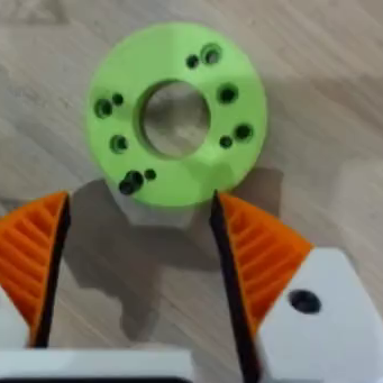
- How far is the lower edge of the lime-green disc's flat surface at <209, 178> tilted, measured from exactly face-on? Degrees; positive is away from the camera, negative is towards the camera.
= 9
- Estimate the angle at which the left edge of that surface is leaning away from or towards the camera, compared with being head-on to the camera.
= 2 degrees away from the camera.
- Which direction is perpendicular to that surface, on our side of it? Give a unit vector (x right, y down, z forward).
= x=-0.08, y=0.19, z=-0.98
